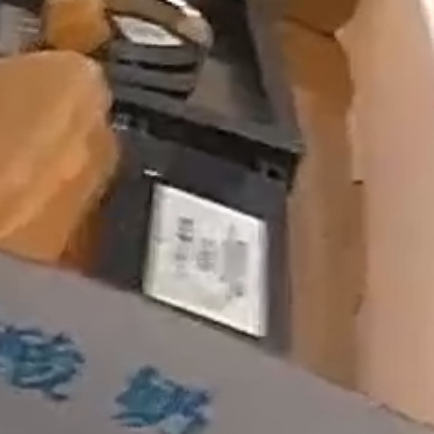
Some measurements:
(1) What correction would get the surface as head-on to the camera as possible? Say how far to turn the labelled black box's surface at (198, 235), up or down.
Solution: turn it down by 52°
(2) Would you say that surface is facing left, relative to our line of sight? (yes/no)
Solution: no
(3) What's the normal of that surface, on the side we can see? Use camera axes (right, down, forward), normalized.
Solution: (0.33, -0.76, -0.56)
